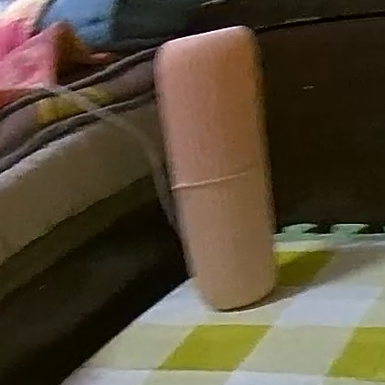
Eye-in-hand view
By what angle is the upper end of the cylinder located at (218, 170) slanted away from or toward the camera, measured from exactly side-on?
toward by 12 degrees
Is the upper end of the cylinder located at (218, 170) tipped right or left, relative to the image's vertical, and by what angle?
left by 6 degrees
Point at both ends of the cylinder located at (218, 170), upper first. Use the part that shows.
(206, 32) and (238, 310)
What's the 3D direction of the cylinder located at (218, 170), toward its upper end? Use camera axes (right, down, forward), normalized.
[-0.18, -0.96, -0.22]
